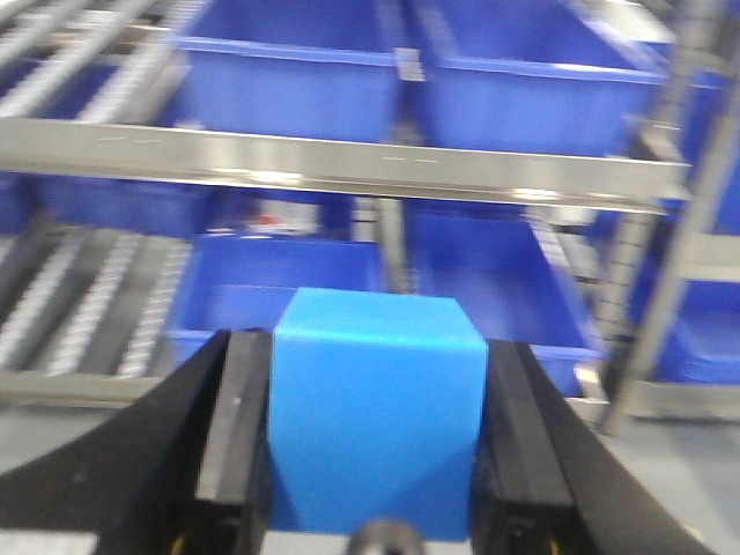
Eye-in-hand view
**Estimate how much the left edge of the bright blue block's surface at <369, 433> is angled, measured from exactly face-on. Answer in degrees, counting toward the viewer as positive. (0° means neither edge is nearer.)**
1

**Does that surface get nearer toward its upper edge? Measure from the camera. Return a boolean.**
True

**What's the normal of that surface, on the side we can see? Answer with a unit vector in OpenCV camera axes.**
[0.02, 0.35, -0.94]

